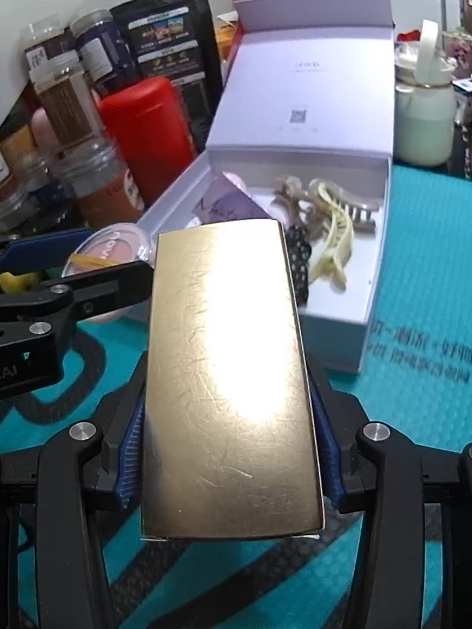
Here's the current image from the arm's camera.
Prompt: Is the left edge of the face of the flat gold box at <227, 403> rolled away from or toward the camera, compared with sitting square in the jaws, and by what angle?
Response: away from the camera by 8°

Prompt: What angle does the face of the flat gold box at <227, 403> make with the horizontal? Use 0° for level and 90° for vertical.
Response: 10°

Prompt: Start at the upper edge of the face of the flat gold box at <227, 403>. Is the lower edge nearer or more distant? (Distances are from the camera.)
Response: nearer

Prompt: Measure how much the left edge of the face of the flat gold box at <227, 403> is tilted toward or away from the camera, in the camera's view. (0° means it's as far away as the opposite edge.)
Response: away from the camera by 9°

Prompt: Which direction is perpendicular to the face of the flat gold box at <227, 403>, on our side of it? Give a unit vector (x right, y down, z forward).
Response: x=-0.12, y=-0.49, z=-0.86

